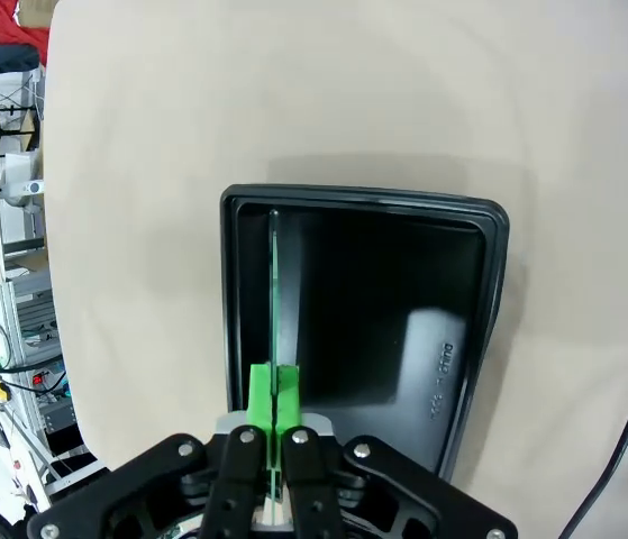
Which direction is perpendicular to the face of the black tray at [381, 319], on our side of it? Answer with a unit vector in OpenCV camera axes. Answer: x=-0.51, y=0.19, z=-0.84
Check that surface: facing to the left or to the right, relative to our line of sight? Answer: to the left
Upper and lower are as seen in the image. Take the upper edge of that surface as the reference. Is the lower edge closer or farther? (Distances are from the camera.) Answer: farther
